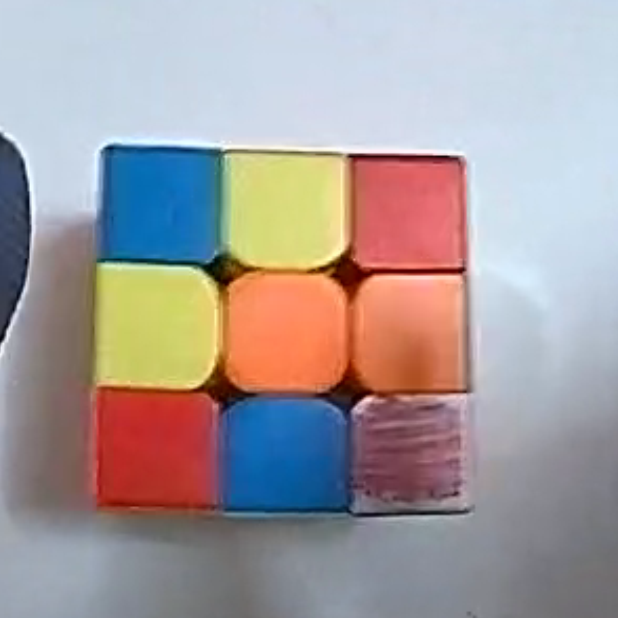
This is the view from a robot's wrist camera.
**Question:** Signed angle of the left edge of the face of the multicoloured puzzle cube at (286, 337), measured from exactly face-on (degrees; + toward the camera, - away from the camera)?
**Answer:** 4

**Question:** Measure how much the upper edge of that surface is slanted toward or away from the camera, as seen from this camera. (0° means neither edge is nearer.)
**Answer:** 4° away from the camera.

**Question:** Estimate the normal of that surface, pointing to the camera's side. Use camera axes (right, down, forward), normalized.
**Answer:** (0.09, -0.09, -0.99)

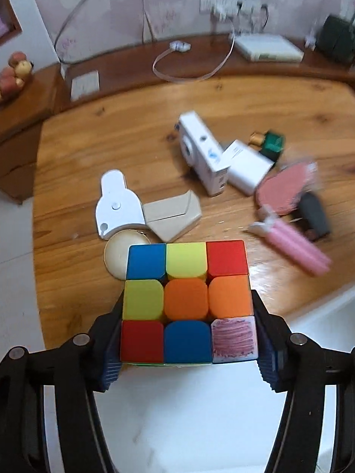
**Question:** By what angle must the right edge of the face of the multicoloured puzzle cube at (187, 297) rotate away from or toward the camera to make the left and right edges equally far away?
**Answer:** Turn it 3° away from the camera.

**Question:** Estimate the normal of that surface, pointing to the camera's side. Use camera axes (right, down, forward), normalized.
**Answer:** (-0.08, -0.54, -0.84)

